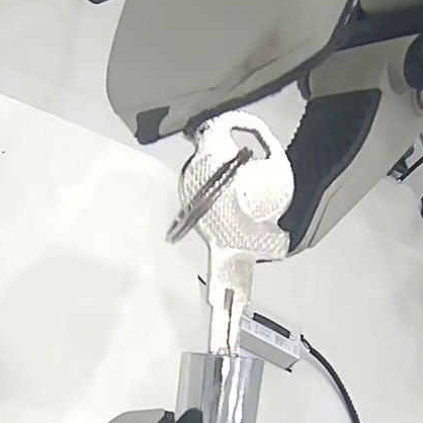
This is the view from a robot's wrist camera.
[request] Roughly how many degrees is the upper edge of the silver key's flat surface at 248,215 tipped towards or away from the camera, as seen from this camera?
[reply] Away by 3°
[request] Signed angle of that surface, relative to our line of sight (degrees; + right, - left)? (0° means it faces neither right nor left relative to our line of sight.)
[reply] 29
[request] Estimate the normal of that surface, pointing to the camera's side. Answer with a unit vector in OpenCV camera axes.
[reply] x=0.43, y=-0.06, z=-0.90
